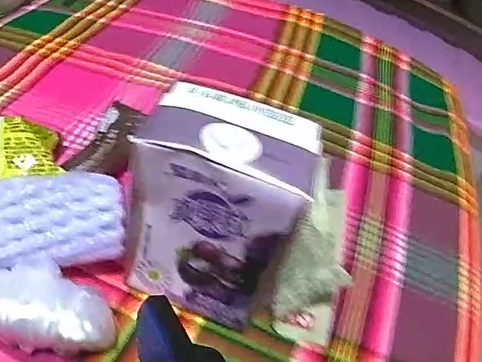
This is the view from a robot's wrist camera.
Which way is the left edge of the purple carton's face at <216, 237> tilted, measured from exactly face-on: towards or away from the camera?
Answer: Away from the camera.
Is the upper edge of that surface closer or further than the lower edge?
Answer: Closer.
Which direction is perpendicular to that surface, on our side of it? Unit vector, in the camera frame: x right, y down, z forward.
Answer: (-0.29, 0.60, -0.74)
